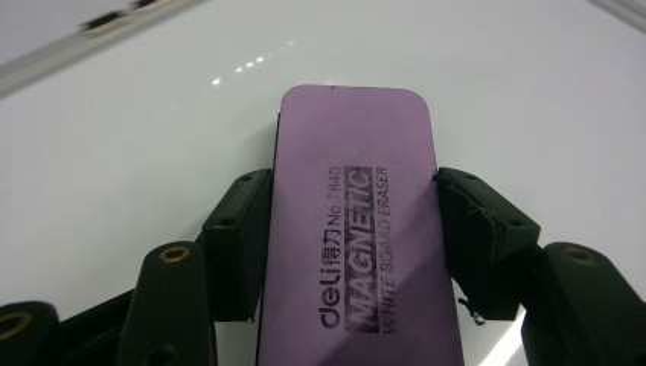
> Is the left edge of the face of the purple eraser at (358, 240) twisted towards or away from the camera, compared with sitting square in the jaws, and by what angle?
3 deg towards the camera
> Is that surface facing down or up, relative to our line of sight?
Up
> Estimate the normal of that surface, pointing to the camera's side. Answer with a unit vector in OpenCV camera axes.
(0.06, -0.43, -0.90)
